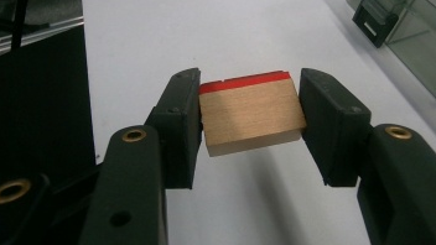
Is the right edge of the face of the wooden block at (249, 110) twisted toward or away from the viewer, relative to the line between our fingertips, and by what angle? 1 degree away
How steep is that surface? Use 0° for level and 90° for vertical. 8 degrees
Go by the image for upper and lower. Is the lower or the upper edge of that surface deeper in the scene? Upper
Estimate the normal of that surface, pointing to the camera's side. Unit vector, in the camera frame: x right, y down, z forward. [-0.02, -0.33, -0.94]
